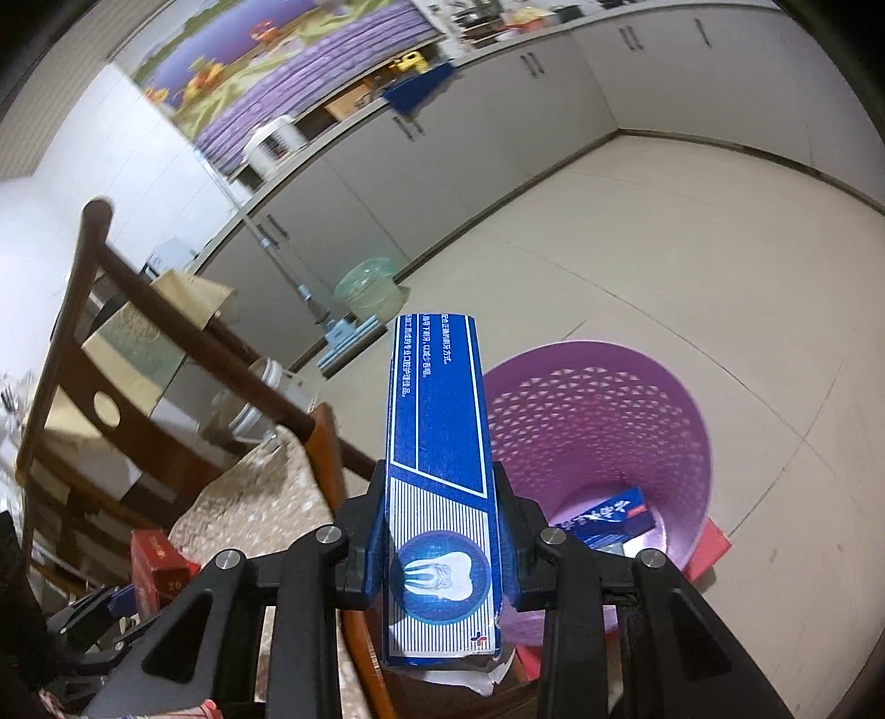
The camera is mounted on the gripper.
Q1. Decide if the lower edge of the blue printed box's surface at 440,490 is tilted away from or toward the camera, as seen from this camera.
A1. Toward the camera.

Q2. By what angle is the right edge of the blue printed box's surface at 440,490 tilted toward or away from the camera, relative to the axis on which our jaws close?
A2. 1° toward the camera.

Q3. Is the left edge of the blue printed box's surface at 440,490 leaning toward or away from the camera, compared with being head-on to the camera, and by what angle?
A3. 0°.

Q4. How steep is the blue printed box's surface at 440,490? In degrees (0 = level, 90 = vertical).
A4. 32°.

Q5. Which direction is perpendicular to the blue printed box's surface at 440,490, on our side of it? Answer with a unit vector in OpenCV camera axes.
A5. [0.00, -0.64, -0.77]

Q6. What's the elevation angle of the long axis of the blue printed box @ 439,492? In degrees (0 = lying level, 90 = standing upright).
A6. 5°.

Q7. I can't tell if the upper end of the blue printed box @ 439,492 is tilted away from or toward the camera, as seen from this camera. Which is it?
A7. Away from the camera.

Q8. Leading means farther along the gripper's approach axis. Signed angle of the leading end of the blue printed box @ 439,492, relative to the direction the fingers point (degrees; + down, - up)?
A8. -39

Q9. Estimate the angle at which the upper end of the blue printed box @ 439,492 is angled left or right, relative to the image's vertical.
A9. 0°.

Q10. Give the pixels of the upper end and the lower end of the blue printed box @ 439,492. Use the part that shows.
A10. 440,314 and 437,666

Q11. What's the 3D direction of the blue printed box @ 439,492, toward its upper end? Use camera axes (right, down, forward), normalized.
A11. [0.00, -0.77, 0.64]

